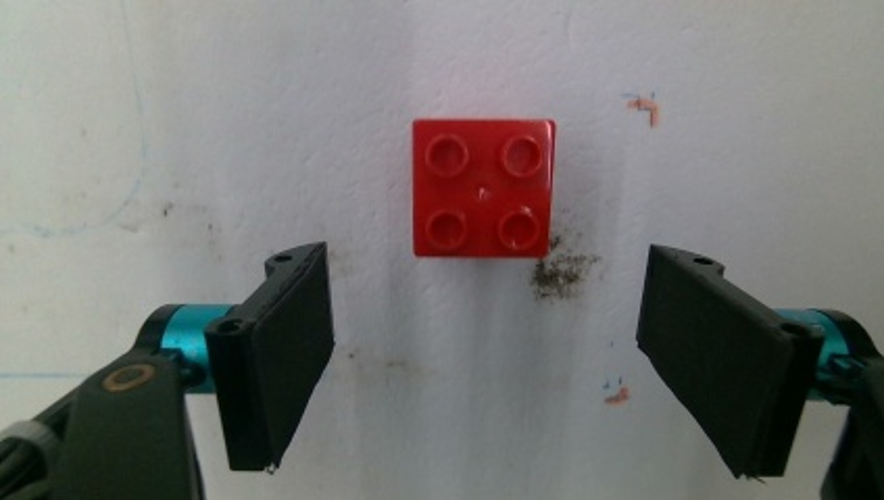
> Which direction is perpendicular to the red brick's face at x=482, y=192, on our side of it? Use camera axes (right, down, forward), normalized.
x=0.01, y=0.23, z=-0.97
